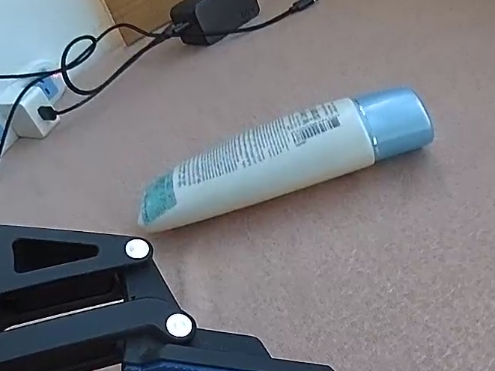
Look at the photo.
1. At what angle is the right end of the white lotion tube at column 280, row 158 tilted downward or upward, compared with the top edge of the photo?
21° upward
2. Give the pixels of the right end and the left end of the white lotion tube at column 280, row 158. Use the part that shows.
column 428, row 110 and column 137, row 220
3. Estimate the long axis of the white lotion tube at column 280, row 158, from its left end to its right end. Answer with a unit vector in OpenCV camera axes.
(0.92, -0.37, -0.15)
